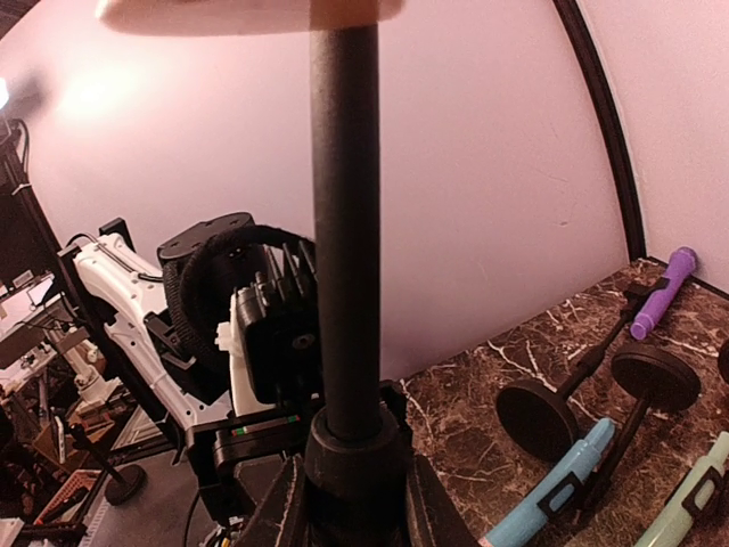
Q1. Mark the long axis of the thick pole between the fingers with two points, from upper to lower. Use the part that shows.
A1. <344, 25> and <352, 440>

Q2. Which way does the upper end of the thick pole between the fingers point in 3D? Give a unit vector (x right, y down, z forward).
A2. x=0.00, y=-0.94, z=-0.33

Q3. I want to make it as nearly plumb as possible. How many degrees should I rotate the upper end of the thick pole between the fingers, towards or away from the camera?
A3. Turn it 3° away from the camera.

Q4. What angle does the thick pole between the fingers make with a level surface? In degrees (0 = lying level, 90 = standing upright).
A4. 66°.

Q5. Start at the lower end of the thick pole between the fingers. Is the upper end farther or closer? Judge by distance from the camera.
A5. Closer.

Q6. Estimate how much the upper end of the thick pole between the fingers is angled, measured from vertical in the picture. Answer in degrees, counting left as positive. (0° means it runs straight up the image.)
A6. 1

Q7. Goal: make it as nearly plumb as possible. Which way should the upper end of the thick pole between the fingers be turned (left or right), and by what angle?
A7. Turn it 24° left.

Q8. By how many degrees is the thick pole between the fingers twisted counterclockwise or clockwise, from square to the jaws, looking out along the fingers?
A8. 0°.

